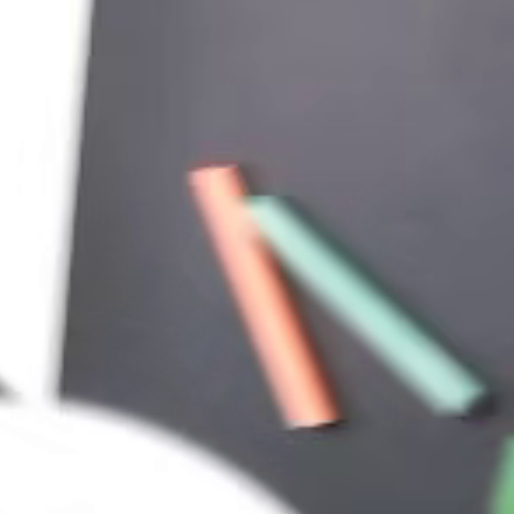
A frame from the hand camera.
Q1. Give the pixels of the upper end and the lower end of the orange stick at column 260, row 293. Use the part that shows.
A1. column 206, row 166 and column 316, row 427

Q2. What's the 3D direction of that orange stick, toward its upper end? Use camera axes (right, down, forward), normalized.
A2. x=-0.37, y=-0.93, z=0.07

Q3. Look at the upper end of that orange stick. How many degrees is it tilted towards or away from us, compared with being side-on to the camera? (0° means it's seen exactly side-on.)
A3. Away by 2 degrees.

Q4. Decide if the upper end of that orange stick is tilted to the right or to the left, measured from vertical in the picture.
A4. Left.

